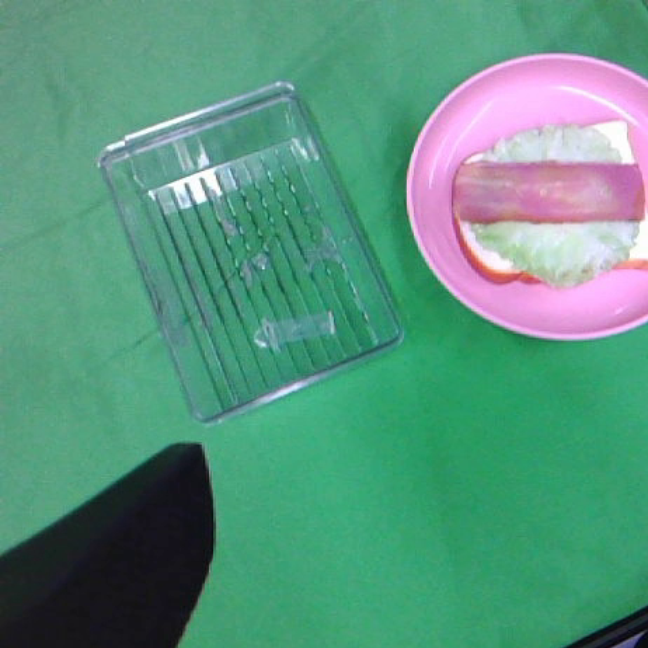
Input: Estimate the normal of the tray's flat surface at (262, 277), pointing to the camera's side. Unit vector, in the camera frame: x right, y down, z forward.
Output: x=-0.14, y=-0.23, z=-0.96
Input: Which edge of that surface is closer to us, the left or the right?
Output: right
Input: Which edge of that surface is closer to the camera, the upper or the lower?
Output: lower
